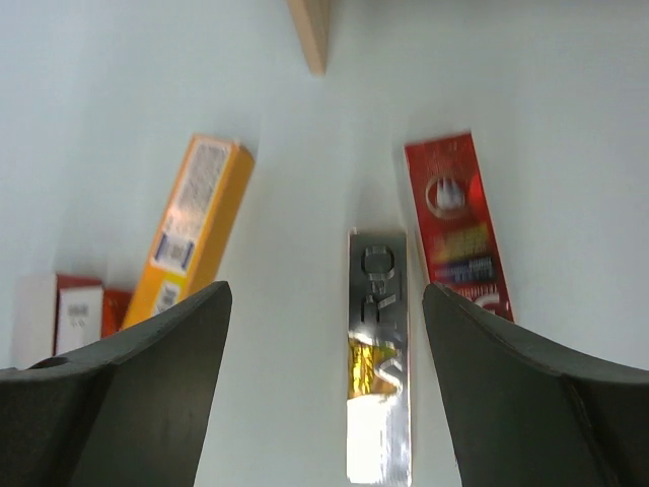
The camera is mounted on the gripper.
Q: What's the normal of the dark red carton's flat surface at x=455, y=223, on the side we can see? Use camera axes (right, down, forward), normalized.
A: [-0.19, -0.17, -0.97]
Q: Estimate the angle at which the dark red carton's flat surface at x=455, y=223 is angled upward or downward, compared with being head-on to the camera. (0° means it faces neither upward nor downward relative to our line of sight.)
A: 12° up
